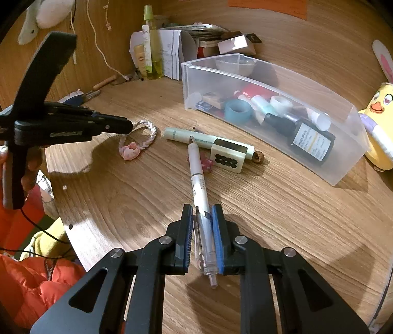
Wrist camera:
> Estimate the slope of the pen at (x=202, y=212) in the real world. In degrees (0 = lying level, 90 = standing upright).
3°
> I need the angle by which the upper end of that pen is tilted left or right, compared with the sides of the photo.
8° left
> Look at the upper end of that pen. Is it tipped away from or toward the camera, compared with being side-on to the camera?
away from the camera
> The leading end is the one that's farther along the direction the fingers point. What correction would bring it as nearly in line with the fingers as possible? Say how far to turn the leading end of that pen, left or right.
turn it 8° right
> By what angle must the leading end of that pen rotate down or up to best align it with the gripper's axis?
turn it 34° down
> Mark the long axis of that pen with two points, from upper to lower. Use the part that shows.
(x=191, y=135) and (x=213, y=287)
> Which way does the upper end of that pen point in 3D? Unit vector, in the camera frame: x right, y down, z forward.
x=-0.11, y=-0.73, z=0.68
